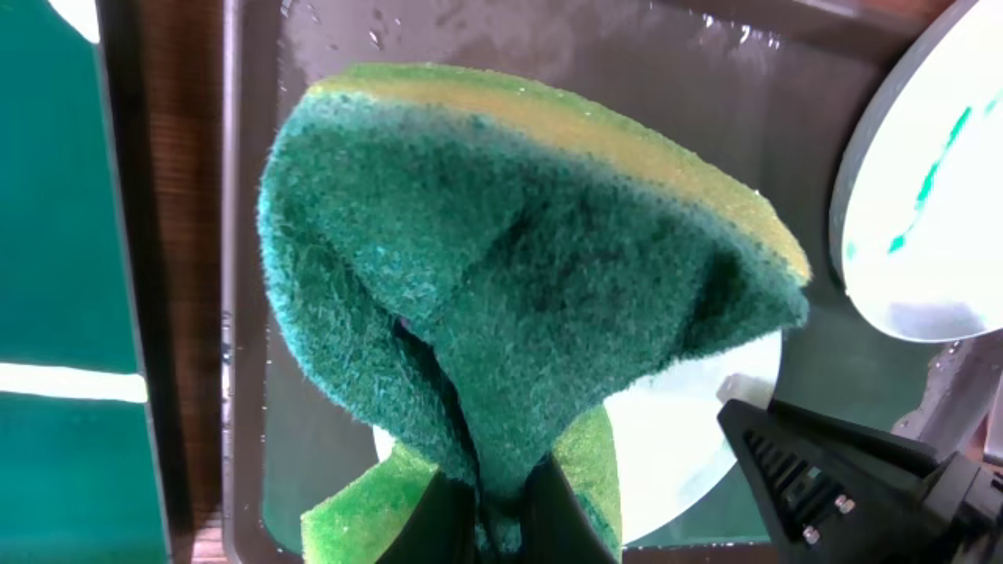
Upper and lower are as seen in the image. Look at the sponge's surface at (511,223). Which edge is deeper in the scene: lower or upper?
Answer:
The lower edge.
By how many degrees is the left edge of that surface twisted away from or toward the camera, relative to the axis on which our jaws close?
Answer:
2 degrees away from the camera.
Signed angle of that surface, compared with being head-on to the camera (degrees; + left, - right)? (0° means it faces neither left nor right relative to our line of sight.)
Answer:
1
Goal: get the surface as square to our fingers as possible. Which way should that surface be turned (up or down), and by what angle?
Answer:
0 degrees.
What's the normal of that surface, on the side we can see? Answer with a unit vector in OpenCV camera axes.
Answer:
x=-0.04, y=0.44, z=-0.90
